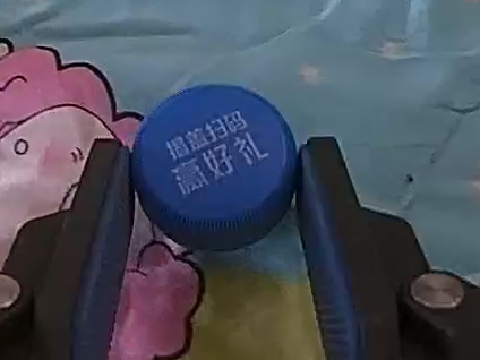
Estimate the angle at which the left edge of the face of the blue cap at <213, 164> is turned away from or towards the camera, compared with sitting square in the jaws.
away by 2 degrees
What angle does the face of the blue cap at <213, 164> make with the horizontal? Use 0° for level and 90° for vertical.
7 degrees
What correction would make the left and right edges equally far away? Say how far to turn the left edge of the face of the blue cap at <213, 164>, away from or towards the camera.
turn it towards the camera by 2 degrees
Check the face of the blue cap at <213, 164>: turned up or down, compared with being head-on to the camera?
up
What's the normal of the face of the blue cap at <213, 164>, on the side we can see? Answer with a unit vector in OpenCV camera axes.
[0.00, -0.32, -0.95]
